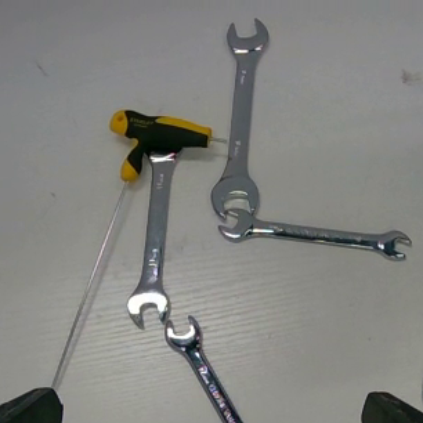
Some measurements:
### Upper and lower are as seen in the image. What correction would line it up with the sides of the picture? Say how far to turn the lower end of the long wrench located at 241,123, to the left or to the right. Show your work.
Ends: lower 234,217; upper 249,18
Result: Turn it right by 4 deg.

